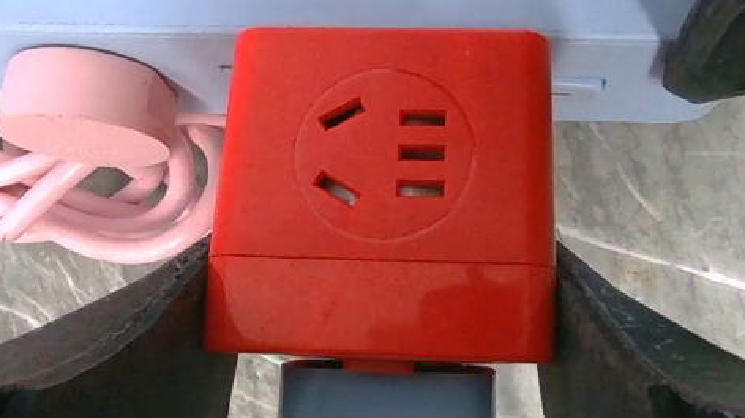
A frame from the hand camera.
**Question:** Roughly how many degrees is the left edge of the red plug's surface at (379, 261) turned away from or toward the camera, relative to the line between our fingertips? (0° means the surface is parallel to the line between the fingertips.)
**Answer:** 2 degrees away from the camera

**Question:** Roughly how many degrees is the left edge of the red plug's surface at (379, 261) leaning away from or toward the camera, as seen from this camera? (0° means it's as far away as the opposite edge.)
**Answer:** 6 degrees away from the camera

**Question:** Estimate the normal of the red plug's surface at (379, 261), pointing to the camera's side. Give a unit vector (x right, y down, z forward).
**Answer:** x=-0.11, y=-0.21, z=-0.97

